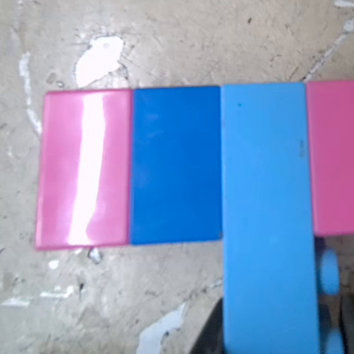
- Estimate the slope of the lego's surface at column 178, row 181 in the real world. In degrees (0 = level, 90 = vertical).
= 2 degrees
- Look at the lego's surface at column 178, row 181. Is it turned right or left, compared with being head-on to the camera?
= left
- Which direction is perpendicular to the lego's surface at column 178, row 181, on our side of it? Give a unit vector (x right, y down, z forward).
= (-0.22, 0.01, -0.98)
